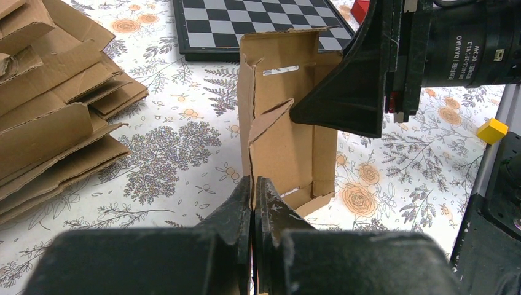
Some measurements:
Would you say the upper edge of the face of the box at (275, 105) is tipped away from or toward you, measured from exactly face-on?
Toward me
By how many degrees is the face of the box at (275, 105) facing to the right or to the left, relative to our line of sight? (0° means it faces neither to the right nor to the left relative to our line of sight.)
40° to the right
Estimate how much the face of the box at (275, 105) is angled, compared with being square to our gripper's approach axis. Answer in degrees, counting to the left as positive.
-39
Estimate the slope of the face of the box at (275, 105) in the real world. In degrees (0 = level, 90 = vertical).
59°
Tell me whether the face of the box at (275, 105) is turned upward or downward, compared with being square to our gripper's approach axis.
Upward
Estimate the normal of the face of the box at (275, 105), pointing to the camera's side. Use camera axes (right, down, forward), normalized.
[0.58, 0.31, -0.75]
